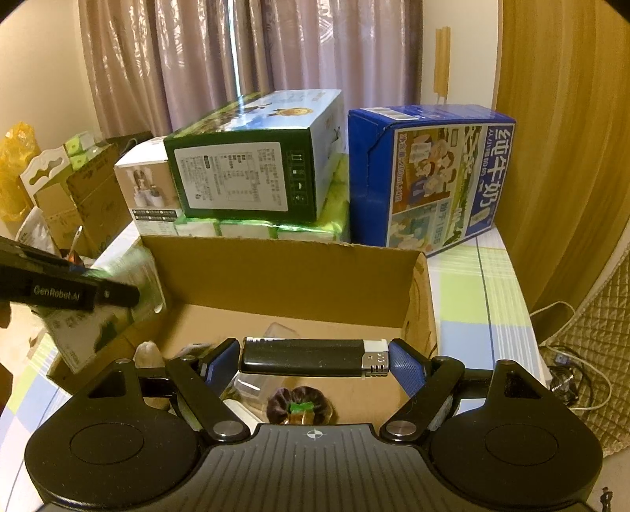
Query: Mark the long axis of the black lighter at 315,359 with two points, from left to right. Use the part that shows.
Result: 239,354 and 390,359
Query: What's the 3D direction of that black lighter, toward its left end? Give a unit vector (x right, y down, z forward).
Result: x=-1.00, y=-0.02, z=0.05
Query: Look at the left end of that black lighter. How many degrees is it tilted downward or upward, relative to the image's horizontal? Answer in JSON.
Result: {"direction": "up", "degrees": 2}
